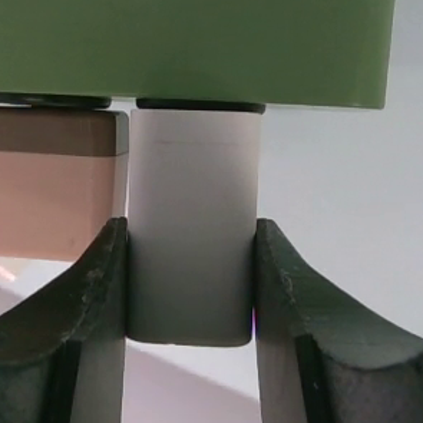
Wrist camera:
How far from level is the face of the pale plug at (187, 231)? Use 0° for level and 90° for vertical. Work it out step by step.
Normal (right, down, forward): x=-0.01, y=0.14, z=-0.99
Up: x=-0.40, y=0.79, z=-0.47
Result: 54 degrees
